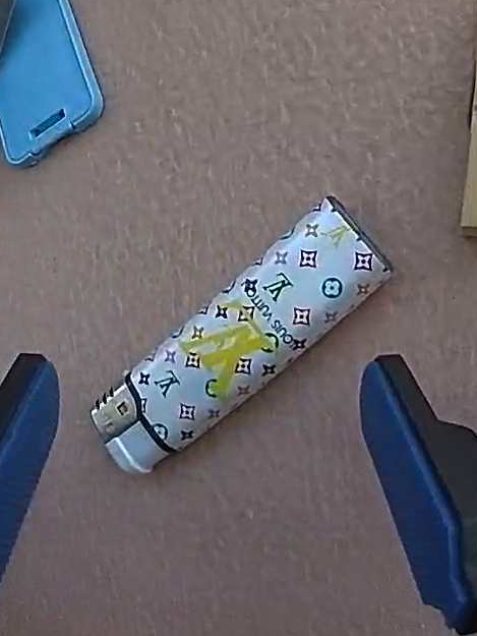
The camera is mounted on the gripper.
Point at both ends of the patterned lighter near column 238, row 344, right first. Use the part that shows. column 366, row 230 and column 105, row 452
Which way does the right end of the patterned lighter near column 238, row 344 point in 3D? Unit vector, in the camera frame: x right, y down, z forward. x=0.72, y=-0.63, z=-0.30
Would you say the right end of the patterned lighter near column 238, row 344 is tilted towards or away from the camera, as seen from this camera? Towards the camera
